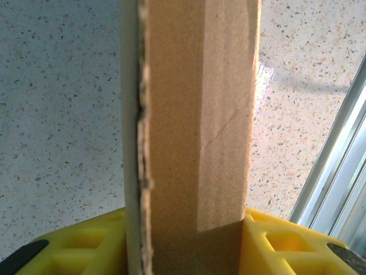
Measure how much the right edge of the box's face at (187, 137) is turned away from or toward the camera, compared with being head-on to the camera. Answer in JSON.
{"direction": "away", "degrees": 16}

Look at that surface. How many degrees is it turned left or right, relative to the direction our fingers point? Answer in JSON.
{"direction": "right", "degrees": 17}

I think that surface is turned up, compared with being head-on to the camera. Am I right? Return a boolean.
false

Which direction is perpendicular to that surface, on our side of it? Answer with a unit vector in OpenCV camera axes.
(0.26, 0.16, -0.95)

